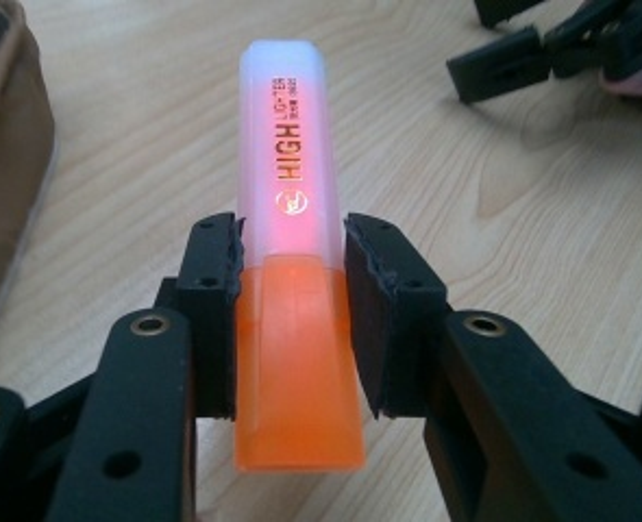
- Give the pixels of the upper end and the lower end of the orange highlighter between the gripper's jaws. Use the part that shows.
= (279, 40) and (299, 470)
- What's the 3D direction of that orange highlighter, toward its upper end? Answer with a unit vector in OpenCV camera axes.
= (-0.07, -0.89, 0.46)
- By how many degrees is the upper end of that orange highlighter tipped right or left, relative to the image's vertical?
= 3 degrees left
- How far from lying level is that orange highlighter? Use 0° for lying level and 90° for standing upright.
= 7 degrees
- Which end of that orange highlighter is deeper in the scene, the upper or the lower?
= upper
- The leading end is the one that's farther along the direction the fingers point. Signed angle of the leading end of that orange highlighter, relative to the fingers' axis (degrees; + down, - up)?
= -45
